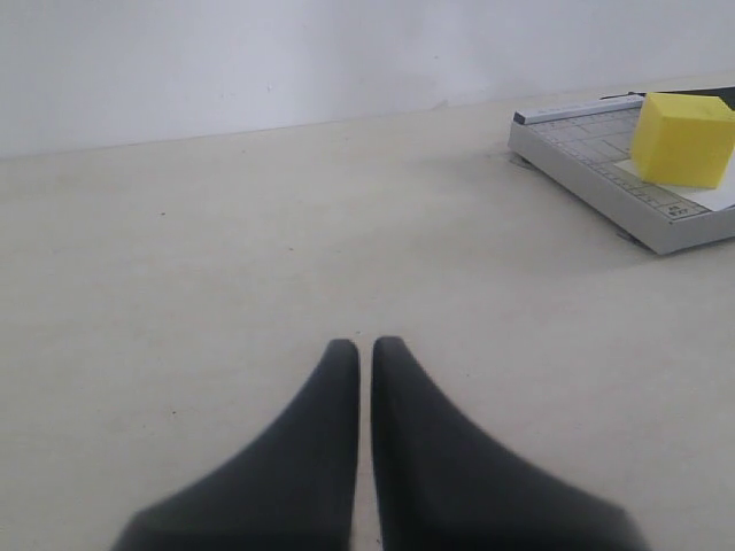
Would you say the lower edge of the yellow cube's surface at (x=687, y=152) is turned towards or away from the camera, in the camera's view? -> Away.
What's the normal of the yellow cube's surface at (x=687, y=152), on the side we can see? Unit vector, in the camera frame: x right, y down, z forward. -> (-0.19, 0.59, -0.79)
